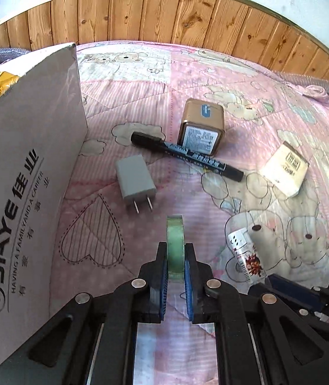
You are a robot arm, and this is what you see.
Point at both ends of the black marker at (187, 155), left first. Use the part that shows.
(131, 135) and (242, 177)
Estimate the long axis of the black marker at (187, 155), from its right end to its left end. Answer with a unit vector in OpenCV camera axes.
(-0.93, -0.35, 0.06)
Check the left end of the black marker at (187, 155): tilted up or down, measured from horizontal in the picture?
Up.
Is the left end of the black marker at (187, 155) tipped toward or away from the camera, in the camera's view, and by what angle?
Away by 1°.
